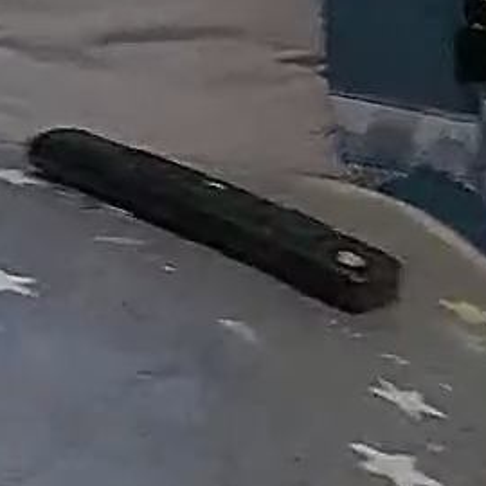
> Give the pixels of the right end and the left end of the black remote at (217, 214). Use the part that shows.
(396, 299) and (32, 138)
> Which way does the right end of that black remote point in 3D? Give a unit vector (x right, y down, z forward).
x=0.80, y=0.34, z=-0.49
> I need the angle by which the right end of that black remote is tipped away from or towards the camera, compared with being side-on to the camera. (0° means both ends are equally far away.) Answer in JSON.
{"direction": "towards", "degrees": 32}
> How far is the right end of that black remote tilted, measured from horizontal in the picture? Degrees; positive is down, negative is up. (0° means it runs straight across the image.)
24
